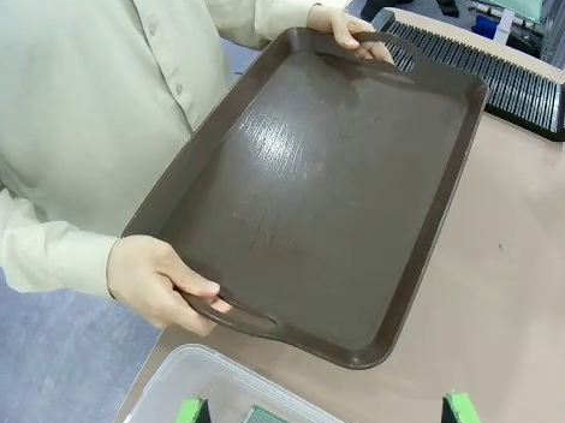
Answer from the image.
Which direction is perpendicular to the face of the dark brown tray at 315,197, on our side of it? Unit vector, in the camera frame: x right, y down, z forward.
x=-0.16, y=-0.50, z=-0.85
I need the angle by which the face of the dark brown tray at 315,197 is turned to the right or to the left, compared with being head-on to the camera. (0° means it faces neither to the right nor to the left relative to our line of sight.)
6 deg left
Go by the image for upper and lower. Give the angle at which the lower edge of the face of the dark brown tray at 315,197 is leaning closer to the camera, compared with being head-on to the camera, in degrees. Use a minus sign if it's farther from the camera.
32
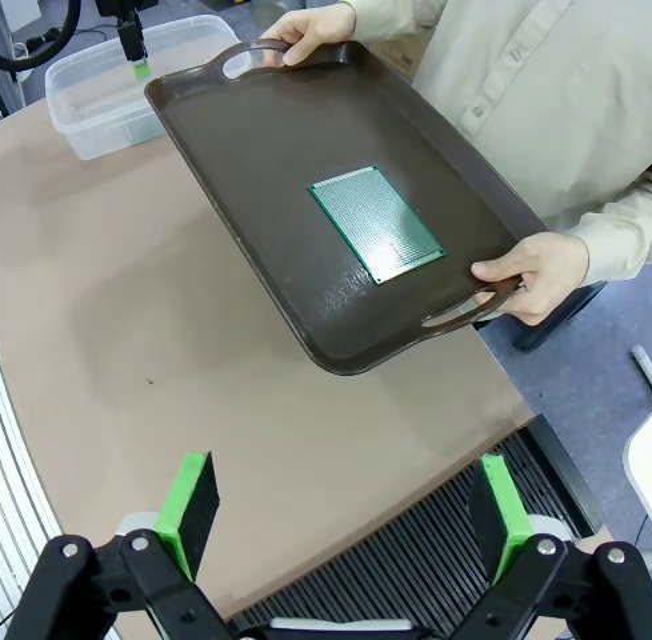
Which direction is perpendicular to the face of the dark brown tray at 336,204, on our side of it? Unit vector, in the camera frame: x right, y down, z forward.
x=0.15, y=-0.44, z=-0.89
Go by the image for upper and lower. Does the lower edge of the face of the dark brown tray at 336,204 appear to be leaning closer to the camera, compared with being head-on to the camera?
Yes
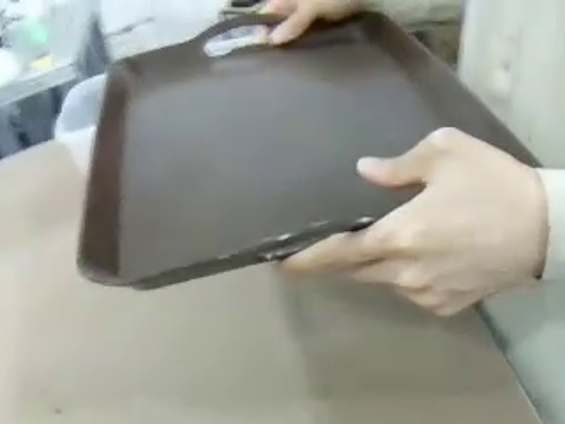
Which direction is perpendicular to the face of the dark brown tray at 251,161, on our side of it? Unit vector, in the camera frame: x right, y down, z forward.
x=-0.14, y=-0.80, z=-0.59
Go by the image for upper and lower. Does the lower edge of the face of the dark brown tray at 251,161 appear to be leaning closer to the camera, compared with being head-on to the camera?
Yes
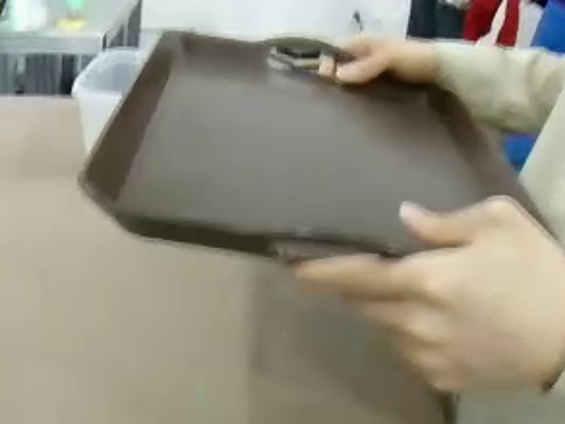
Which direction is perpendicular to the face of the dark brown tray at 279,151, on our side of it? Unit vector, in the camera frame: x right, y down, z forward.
x=0.21, y=-0.85, z=-0.48
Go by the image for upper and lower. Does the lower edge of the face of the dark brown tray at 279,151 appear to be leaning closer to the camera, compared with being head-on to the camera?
Yes
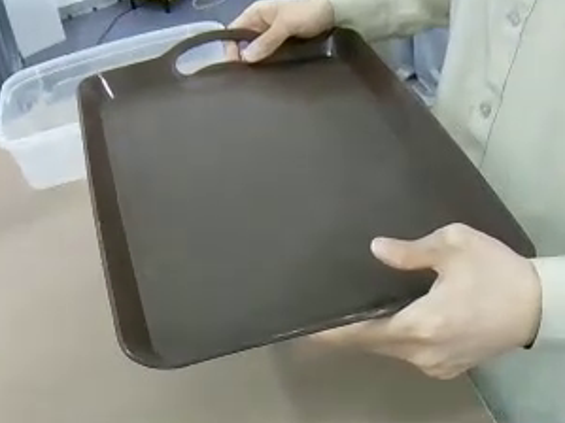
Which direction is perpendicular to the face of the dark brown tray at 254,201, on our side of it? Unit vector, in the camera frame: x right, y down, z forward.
x=-0.02, y=-0.75, z=-0.66
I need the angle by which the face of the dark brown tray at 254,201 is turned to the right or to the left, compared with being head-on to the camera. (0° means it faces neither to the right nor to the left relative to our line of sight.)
5 deg left
